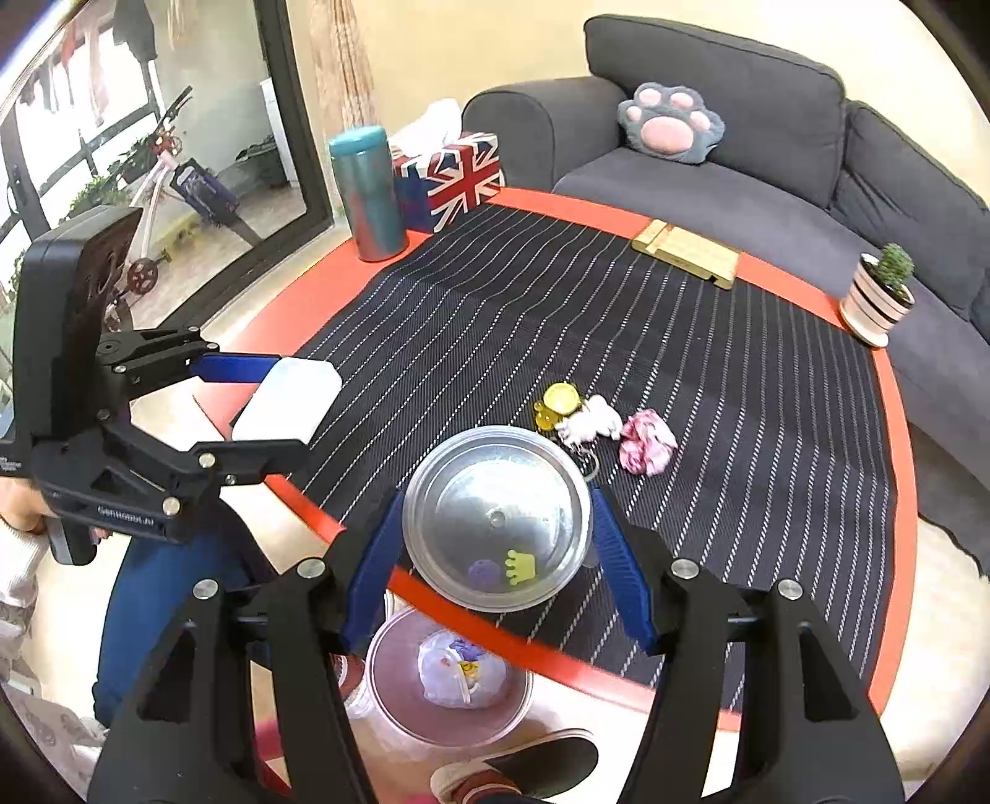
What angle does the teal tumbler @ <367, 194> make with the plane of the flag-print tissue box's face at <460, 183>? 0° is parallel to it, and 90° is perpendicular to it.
1 degree
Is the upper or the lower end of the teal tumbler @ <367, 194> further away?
the lower end
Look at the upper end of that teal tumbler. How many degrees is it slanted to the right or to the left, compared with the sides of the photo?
to the left by 16 degrees
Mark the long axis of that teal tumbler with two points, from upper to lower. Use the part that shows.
<350, 129> and <386, 259>
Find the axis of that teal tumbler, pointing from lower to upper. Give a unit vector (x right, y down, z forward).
[-0.08, -0.58, -0.81]
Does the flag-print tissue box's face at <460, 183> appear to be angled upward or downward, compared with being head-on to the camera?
downward
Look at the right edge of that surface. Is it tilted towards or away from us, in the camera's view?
away from us
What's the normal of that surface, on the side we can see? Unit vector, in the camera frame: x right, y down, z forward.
[0.84, 0.40, -0.35]
